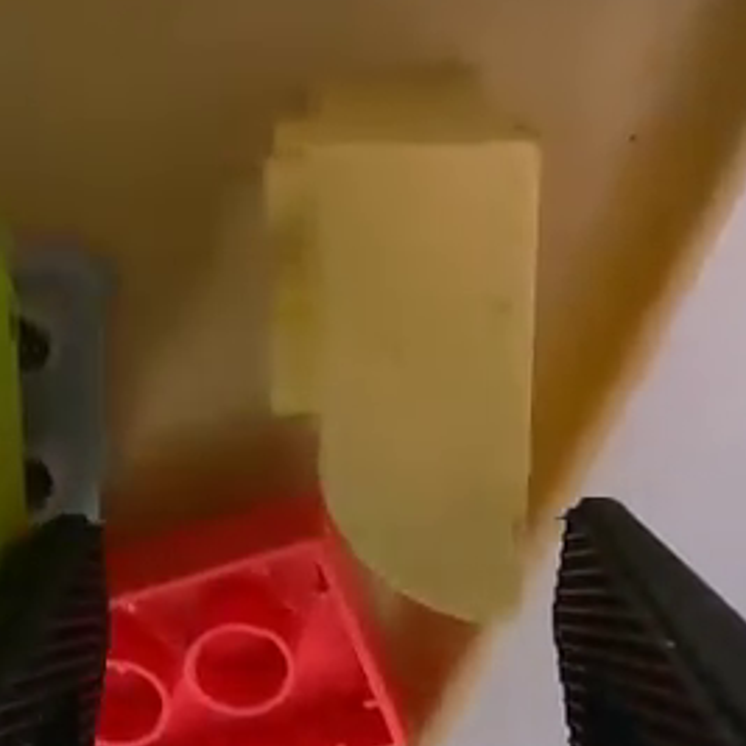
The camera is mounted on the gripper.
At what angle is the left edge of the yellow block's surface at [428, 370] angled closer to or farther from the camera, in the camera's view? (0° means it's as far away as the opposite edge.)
closer by 3°
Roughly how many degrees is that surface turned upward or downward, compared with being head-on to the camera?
down by 24°
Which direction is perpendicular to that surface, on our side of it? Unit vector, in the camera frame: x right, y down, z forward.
x=0.01, y=0.41, z=-0.91
